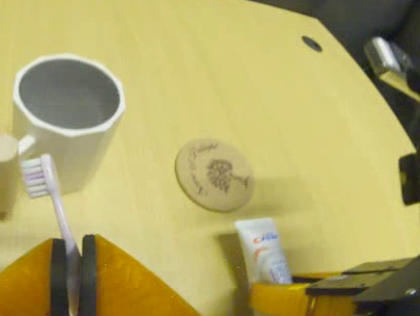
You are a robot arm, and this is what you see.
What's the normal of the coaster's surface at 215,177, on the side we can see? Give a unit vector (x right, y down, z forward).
[0.44, -0.49, -0.75]
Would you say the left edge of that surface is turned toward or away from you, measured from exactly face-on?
Toward
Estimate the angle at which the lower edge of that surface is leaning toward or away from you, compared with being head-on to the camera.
29° toward
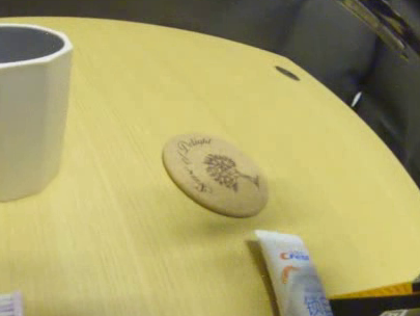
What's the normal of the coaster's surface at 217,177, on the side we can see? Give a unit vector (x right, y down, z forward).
[0.41, -0.72, -0.56]
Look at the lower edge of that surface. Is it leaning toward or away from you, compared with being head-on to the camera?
Toward
